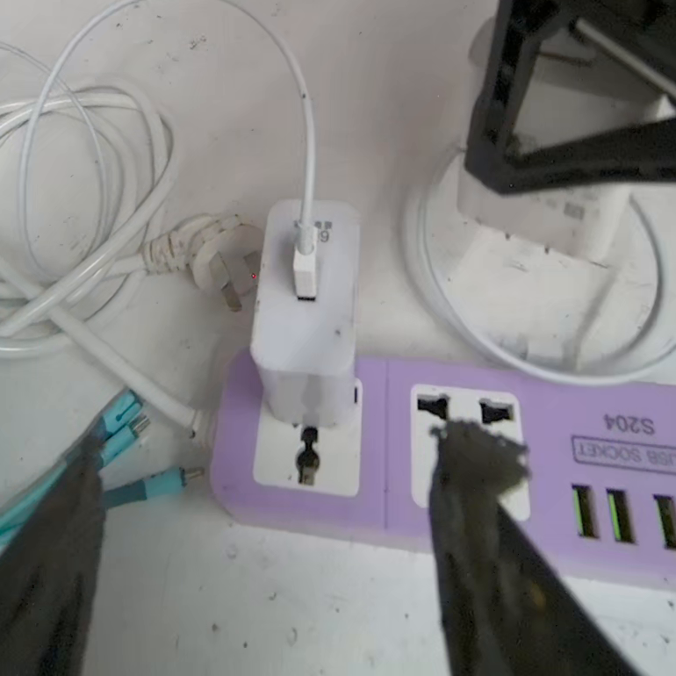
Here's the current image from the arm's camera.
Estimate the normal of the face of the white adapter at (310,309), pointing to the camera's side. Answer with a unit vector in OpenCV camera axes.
(0.01, -0.35, -0.94)
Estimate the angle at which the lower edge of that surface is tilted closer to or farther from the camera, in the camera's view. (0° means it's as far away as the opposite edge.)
Closer by 23°
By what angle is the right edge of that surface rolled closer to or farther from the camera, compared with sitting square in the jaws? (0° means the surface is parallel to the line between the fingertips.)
Closer by 6°
